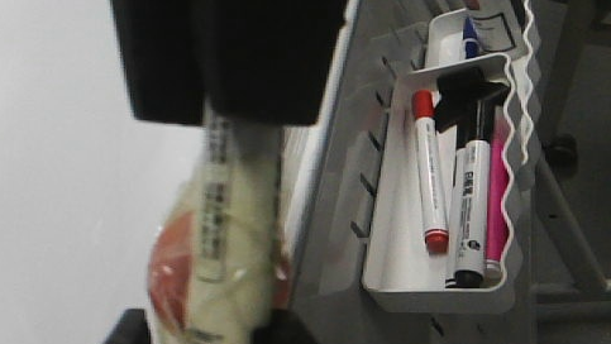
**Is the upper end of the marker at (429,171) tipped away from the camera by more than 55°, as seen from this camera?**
nope

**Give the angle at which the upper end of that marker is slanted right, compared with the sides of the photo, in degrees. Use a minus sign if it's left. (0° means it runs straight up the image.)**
-6

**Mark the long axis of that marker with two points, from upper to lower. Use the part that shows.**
(421,90) and (437,253)

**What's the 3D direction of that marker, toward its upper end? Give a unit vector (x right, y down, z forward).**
(0.06, -0.71, 0.70)

